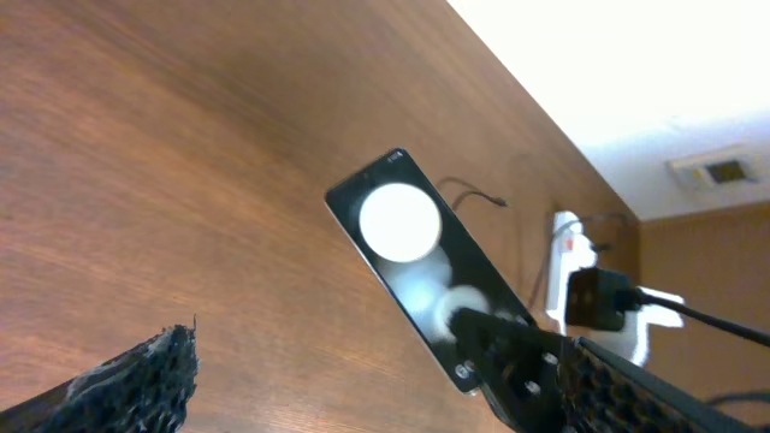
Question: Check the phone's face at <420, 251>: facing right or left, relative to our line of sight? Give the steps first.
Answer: Normal (right, down, forward): x=0.10, y=-0.23, z=-0.97
Result: right

